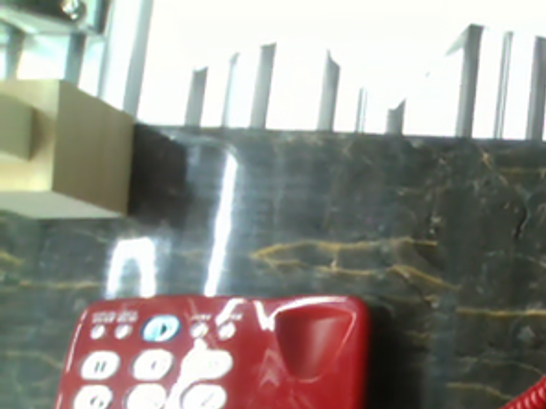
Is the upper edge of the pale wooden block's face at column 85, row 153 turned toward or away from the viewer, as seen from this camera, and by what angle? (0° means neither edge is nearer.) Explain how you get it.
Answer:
Normal (right, down, forward): x=0.90, y=0.00, z=-0.43
Result: away by 3°
